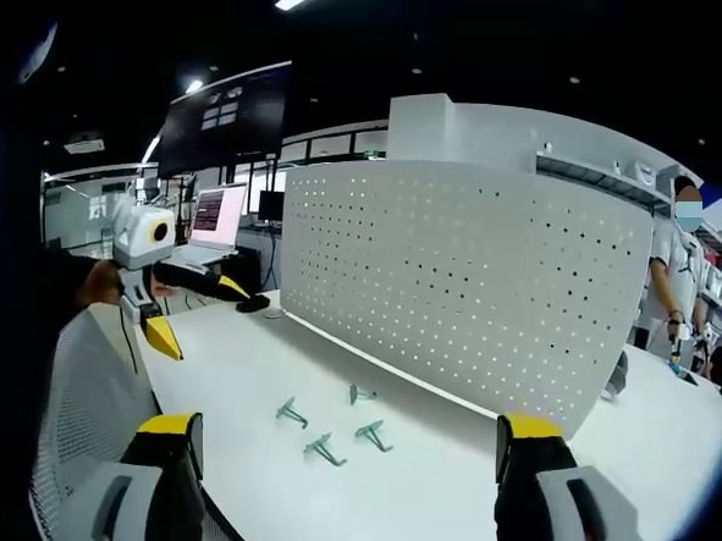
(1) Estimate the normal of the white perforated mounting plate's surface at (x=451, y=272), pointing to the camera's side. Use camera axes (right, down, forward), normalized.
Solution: (-0.62, 0.12, -0.78)
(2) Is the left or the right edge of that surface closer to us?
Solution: the right edge
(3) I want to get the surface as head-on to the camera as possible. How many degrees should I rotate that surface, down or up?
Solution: turn it 7 deg up
